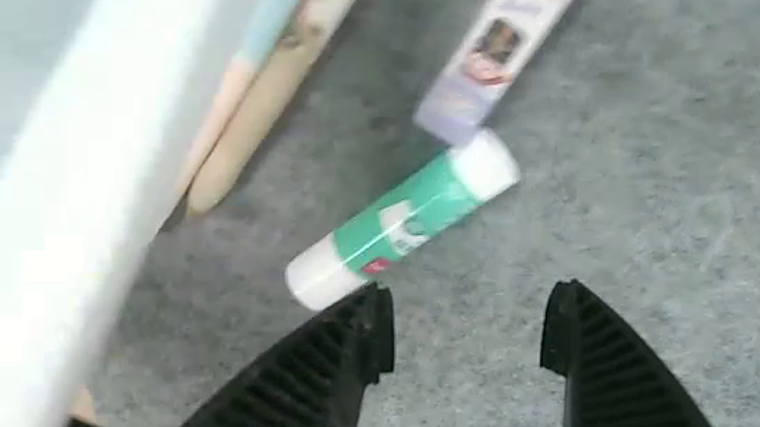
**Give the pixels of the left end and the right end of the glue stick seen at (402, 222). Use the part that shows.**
(294, 296) and (507, 149)

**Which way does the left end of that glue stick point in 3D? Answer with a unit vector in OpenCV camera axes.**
[-0.72, 0.51, 0.47]

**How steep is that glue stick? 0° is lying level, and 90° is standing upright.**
4 degrees

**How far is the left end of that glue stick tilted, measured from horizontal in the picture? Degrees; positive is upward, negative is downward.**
-35

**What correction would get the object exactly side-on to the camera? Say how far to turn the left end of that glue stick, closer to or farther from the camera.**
turn it closer to the camera by 28 degrees

